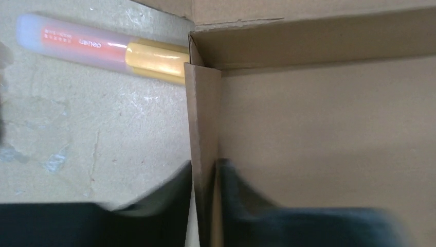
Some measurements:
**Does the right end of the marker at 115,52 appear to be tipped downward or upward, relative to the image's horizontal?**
Downward

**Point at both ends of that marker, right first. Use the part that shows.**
187,68 and 16,29

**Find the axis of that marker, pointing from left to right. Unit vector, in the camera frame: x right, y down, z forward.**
[0.97, 0.22, -0.04]

